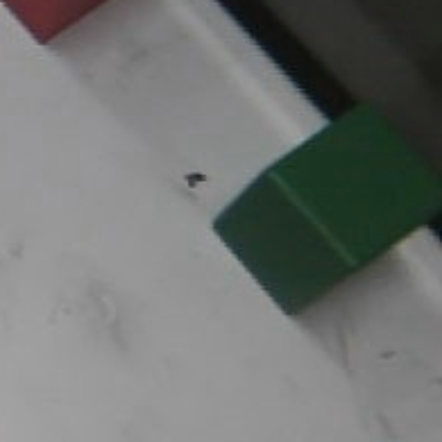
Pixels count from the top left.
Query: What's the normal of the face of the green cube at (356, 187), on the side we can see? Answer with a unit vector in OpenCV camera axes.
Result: [0.33, -0.37, -0.87]
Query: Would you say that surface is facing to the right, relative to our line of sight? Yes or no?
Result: Yes.
